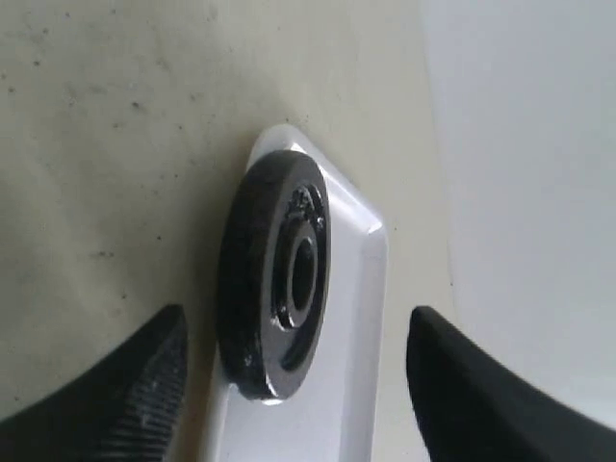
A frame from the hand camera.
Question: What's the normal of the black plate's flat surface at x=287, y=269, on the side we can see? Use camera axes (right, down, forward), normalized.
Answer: (0.95, 0.07, -0.31)

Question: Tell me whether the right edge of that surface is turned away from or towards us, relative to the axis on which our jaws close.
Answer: Away from us.

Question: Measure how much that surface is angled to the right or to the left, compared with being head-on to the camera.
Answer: To the right by 70°.

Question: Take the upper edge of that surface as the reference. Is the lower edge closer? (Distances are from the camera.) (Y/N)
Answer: N

